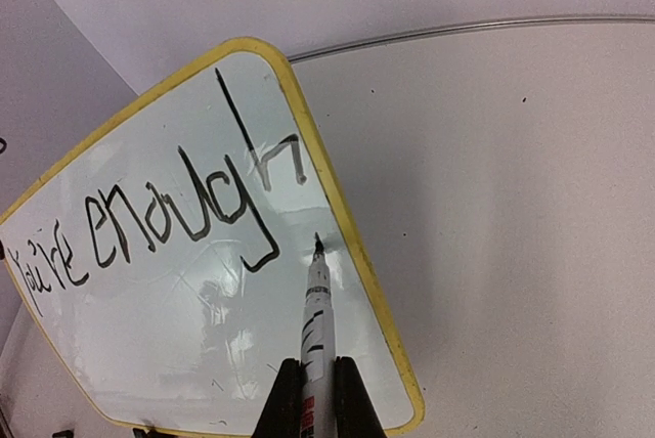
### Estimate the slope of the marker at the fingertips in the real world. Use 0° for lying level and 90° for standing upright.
25°

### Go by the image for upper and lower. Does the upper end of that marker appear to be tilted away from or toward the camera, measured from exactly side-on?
Away

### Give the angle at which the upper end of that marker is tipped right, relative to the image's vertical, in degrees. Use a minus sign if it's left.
1

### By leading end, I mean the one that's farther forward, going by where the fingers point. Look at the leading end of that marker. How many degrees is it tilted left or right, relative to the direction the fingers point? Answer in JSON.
{"direction": "none", "degrees": 0}

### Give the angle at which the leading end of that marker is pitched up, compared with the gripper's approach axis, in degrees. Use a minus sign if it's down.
-3

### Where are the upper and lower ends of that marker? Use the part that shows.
(318, 233) and (316, 437)

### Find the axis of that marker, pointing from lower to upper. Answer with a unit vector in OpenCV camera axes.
(-0.02, -0.46, 0.89)

